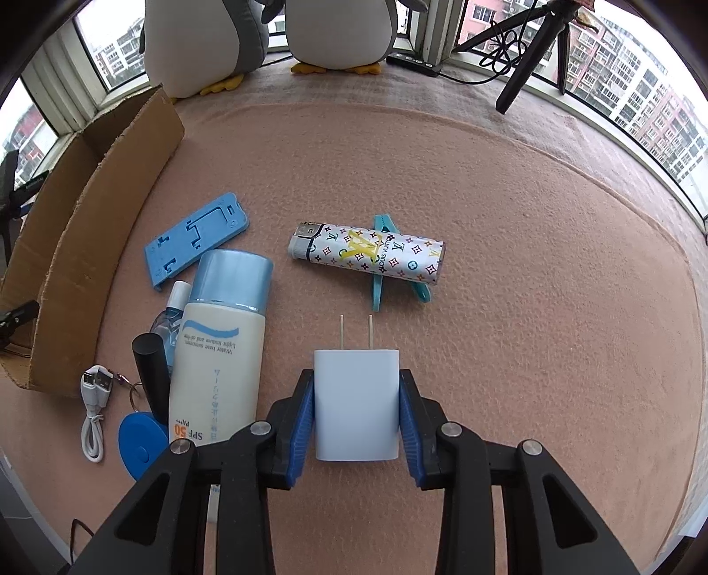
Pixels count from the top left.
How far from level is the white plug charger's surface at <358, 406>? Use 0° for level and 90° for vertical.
3 degrees

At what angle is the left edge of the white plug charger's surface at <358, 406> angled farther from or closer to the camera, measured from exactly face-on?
farther from the camera by 1 degree

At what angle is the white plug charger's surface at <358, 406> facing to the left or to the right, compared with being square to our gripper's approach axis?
to the left by 2 degrees

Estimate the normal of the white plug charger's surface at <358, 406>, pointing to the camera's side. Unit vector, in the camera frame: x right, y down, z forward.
[-0.03, -0.32, -0.95]

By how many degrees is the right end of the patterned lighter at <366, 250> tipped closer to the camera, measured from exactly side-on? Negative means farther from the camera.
23

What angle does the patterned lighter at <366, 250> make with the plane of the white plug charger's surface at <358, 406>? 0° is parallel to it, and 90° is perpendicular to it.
14 degrees

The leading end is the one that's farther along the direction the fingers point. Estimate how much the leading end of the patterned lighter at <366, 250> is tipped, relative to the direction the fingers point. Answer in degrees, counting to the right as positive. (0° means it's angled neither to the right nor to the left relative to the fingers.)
-66

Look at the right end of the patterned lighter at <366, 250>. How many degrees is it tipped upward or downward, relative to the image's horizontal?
downward by 11 degrees

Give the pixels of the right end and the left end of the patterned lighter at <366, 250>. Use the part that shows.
<441, 267> and <289, 238>

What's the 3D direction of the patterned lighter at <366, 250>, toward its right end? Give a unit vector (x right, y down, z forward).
[0.90, 0.22, -0.37]

